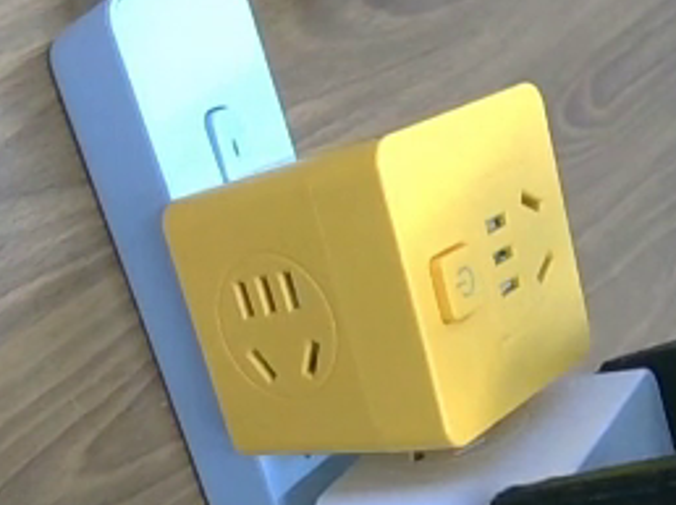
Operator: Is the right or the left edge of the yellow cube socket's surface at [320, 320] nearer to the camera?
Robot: Right.
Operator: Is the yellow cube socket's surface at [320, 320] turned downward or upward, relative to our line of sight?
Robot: Down.
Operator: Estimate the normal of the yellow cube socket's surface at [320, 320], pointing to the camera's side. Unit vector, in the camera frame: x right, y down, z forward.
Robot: x=-0.57, y=0.25, z=-0.78
